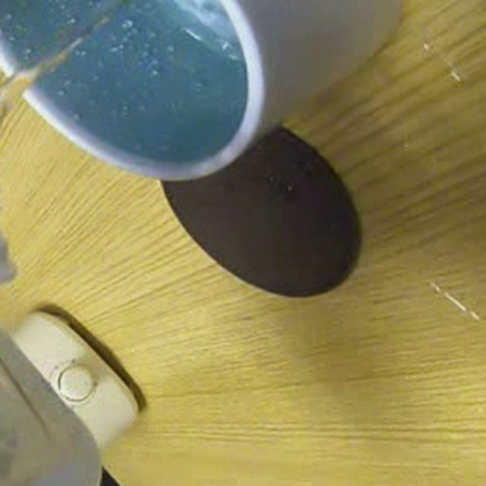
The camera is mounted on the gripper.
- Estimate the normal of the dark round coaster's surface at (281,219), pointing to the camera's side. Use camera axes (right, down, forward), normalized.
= [-0.51, 0.53, -0.68]
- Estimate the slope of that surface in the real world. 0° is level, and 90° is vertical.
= 1°
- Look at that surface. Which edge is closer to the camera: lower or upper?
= upper
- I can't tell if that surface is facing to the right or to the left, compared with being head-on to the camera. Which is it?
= left
